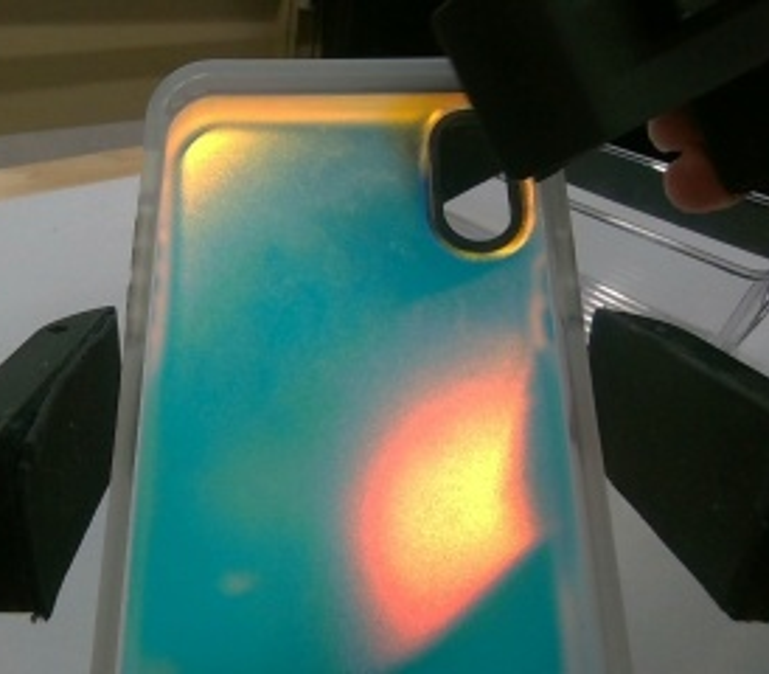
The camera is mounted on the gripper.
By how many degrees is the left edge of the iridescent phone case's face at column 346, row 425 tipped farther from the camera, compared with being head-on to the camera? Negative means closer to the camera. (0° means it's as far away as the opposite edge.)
-5
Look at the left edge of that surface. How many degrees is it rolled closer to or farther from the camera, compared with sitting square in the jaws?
0 deg
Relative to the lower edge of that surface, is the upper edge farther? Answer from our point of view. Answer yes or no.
yes
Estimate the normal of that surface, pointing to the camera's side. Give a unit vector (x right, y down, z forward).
x=0.15, y=-0.33, z=-0.93
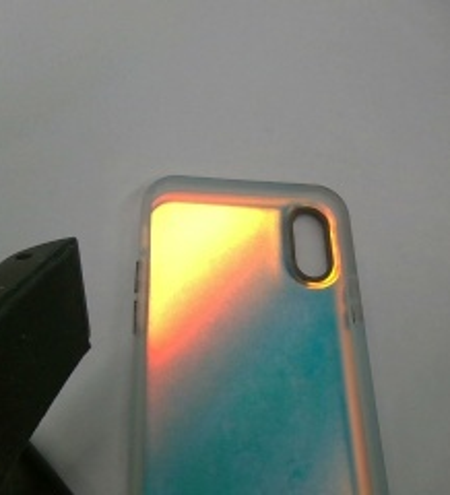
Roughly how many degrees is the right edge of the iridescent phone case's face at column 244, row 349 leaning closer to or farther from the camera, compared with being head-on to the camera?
farther by 12 deg
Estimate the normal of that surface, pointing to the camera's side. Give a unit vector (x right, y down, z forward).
x=0.17, y=-0.39, z=-0.90
